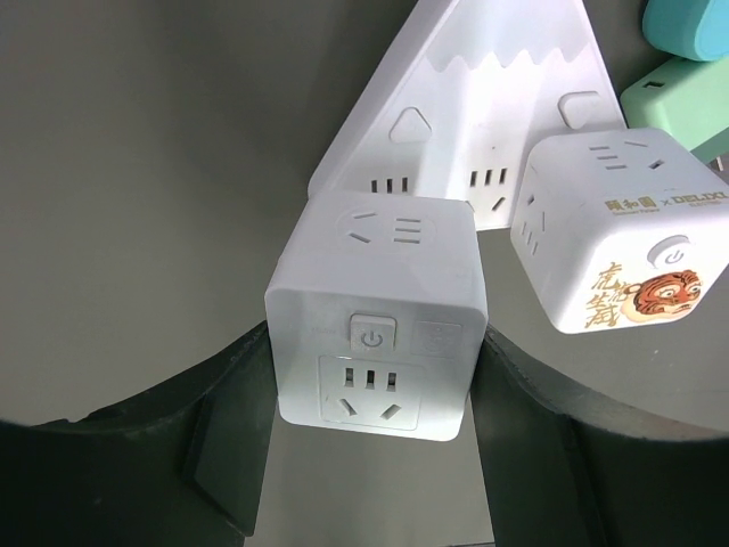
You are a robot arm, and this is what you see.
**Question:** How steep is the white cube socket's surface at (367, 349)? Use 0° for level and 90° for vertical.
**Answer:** 12°

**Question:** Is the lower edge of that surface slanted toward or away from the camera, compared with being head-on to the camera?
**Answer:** away

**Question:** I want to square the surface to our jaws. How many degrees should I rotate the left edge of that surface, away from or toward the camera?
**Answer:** turn it toward the camera by 5°

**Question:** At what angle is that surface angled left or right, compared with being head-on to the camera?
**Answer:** left by 8°

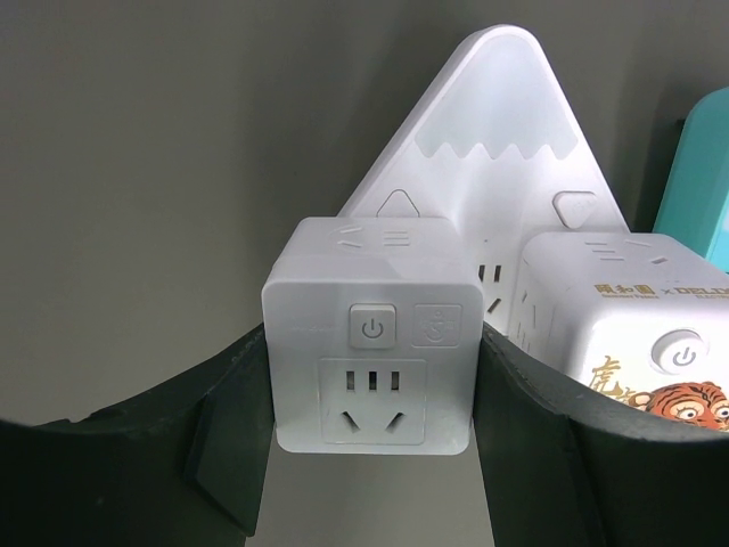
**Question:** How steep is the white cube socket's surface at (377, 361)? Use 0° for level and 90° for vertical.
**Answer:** 10°

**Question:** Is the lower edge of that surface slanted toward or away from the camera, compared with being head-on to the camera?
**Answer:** away

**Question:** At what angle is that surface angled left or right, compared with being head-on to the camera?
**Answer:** left by 1°

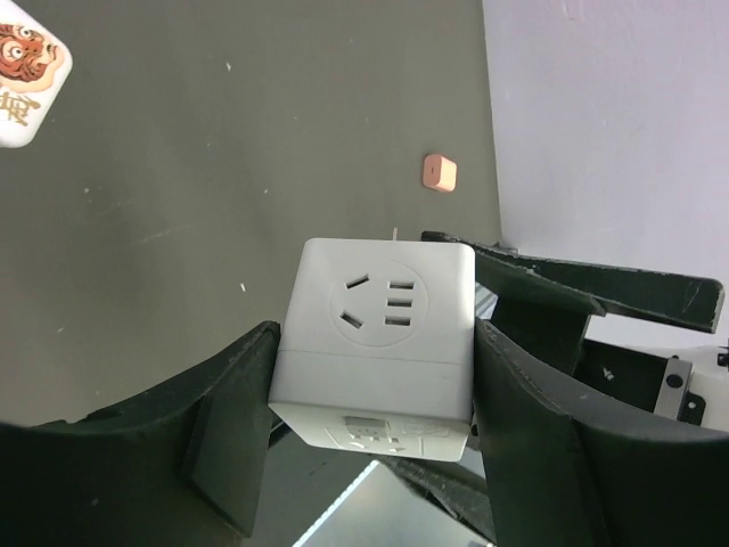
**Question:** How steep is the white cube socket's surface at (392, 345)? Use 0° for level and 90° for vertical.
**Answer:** 66°

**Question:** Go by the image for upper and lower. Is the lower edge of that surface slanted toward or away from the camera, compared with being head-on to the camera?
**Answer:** toward

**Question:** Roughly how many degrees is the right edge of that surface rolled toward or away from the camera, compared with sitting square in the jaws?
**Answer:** toward by 5°

